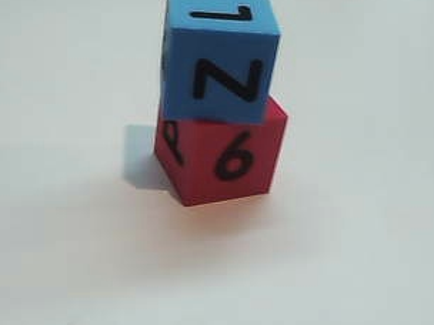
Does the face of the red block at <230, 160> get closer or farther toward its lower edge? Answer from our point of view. farther
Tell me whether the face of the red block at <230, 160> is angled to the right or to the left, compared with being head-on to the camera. to the right
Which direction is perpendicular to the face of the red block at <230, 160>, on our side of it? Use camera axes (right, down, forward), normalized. x=0.39, y=0.60, z=-0.70
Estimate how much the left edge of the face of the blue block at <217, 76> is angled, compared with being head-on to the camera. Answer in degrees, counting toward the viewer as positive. 5
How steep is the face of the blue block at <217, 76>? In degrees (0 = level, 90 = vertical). 89 degrees
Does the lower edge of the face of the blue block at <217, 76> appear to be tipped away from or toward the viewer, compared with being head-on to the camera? away from the viewer
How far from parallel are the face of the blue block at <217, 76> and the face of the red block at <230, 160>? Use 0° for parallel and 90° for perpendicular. 19 degrees
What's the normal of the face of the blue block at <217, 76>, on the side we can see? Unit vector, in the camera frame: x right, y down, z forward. x=0.07, y=0.62, z=-0.78
